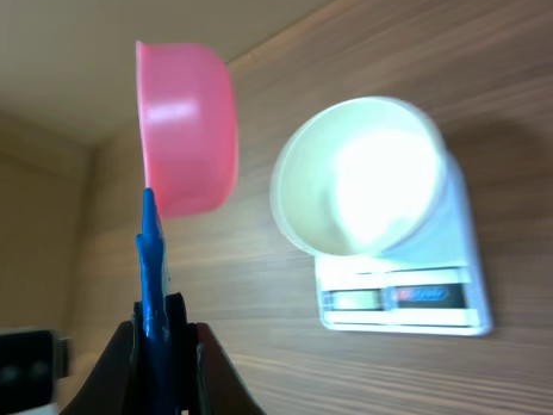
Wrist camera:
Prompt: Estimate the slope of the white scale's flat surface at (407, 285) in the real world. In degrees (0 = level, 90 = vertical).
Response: 6°

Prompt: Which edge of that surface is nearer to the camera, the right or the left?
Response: right

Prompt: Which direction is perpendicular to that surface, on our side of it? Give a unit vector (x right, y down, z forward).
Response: (-0.57, -0.14, -0.81)

